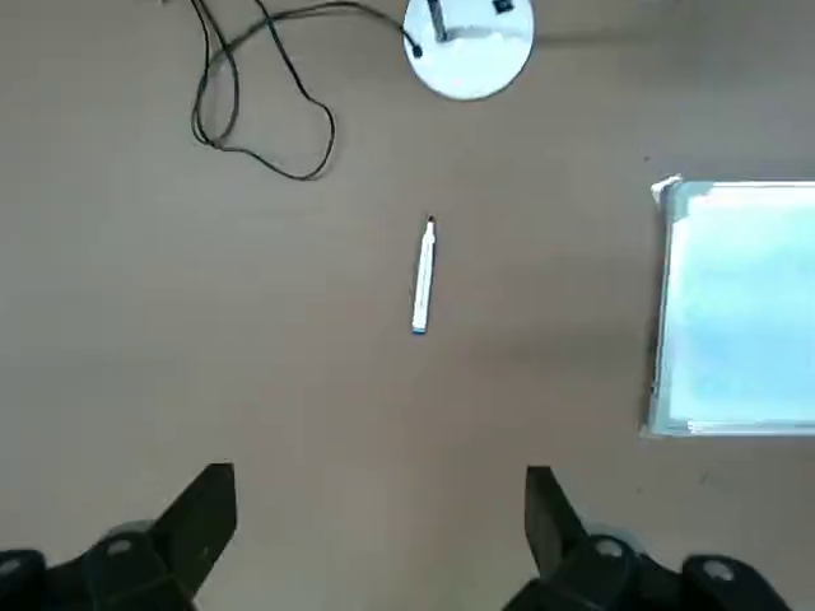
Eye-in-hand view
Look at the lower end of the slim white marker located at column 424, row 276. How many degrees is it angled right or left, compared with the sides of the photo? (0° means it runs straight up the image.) Left by 6 degrees
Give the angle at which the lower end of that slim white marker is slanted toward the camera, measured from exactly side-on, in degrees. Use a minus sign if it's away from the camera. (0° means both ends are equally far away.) -5
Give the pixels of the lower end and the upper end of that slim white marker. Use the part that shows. column 418, row 334 and column 431, row 216
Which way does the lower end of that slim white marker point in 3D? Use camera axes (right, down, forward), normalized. [-0.10, 0.98, 0.14]
